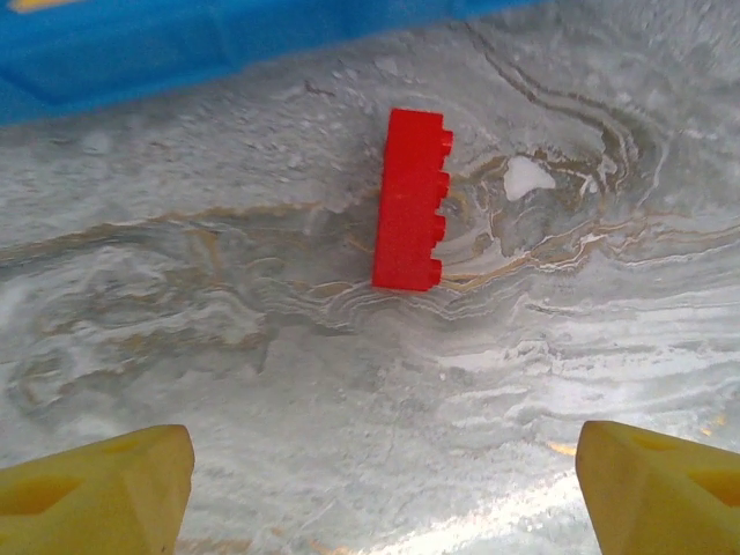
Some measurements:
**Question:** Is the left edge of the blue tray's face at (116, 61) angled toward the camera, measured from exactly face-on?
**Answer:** yes

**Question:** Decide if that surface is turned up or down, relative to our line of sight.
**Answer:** down

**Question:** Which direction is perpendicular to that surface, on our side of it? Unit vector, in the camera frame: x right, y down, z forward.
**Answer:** x=0.27, y=0.96, z=-0.08

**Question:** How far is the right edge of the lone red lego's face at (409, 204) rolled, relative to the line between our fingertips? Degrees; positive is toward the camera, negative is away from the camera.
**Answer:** -1

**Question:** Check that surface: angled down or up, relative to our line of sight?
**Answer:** up

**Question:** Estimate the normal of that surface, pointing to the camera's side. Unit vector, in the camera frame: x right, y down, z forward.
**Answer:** x=-0.01, y=-0.10, z=-0.99

